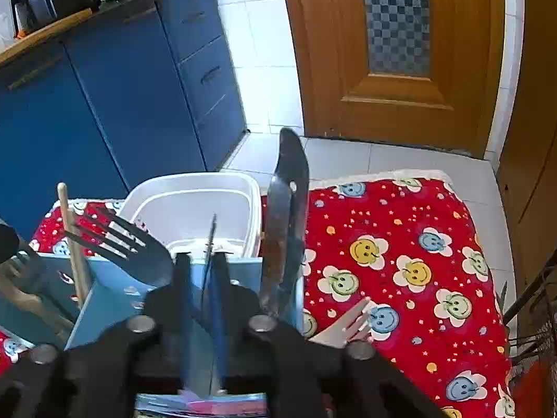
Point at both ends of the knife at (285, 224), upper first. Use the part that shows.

(291, 127) and (273, 320)

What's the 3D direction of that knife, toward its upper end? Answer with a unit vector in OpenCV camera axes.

[0.06, -0.91, -0.42]

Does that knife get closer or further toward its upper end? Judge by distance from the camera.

Closer

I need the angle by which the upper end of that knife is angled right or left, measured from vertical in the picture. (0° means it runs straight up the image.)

Right by 5°

